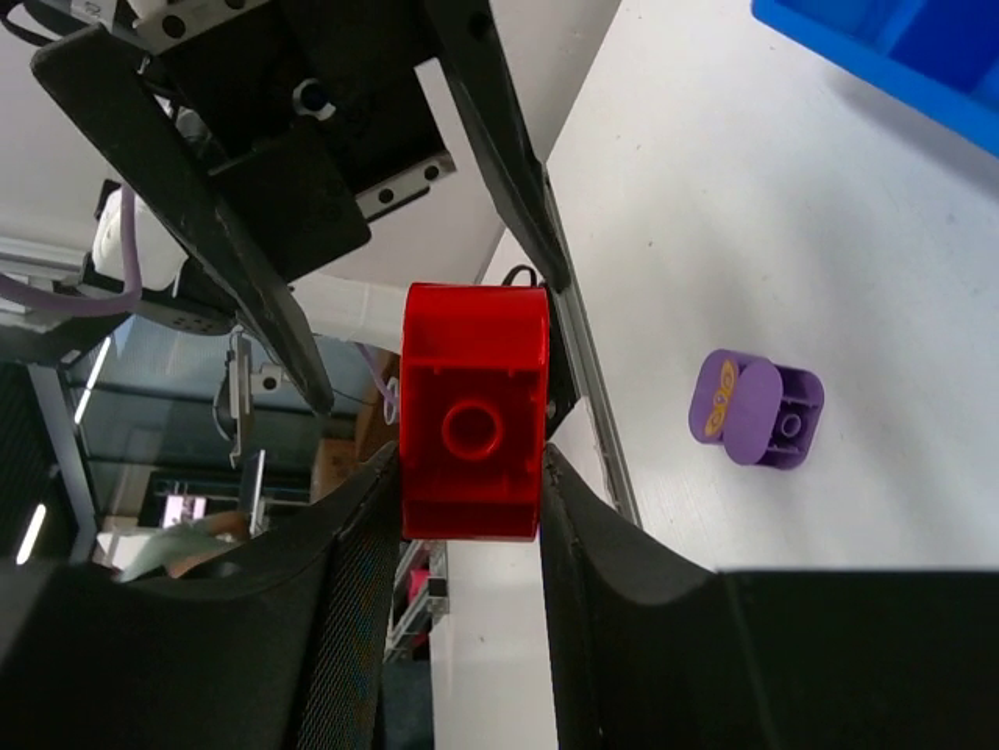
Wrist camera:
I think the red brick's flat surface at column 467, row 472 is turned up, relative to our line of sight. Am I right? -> No
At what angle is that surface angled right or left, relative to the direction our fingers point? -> 2° right
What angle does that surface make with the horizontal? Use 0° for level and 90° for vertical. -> 74°
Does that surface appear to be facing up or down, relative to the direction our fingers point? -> Up
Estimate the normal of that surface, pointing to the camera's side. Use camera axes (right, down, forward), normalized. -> x=0.03, y=0.17, z=-0.99
